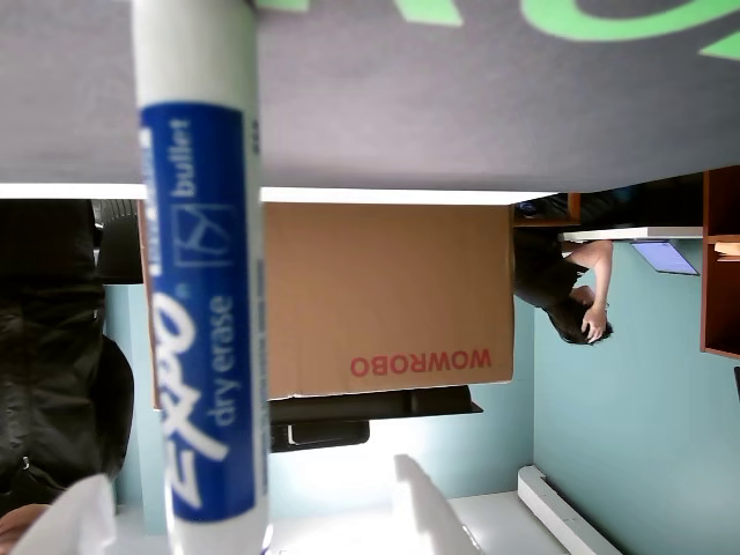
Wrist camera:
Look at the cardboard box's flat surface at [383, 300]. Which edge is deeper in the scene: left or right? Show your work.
Normal (right, down, forward): (0.17, 0.11, -0.98)
Result: right
